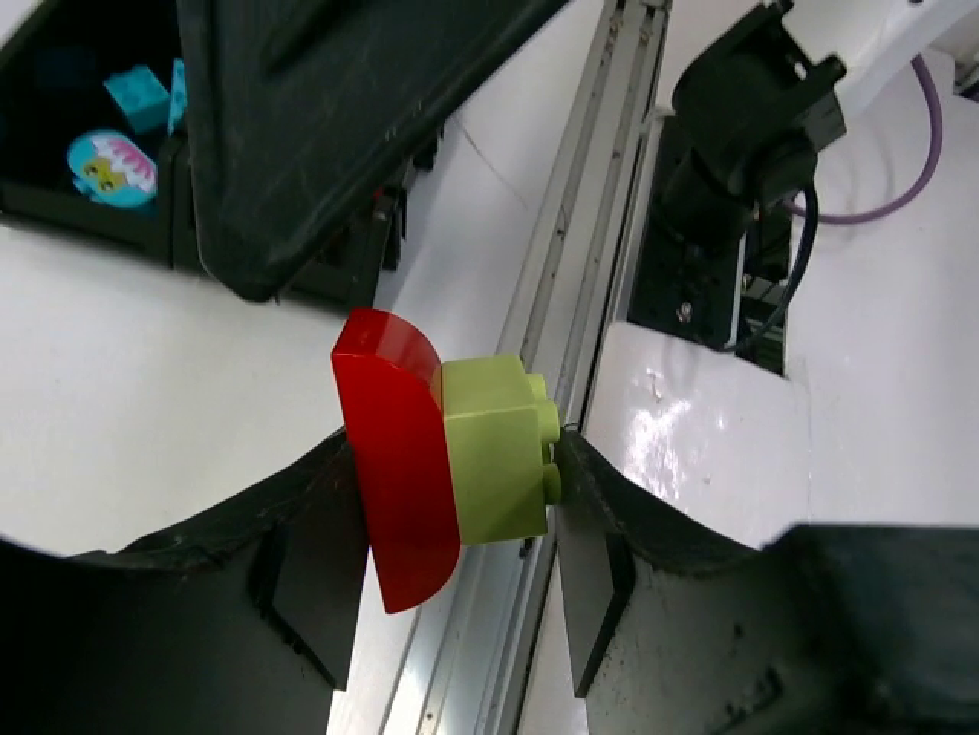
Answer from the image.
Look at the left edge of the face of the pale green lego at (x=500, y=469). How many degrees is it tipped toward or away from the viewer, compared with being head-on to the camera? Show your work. Normal (right, down, forward): x=0.05, y=0.41, z=-0.91
Result: Toward by 5°.
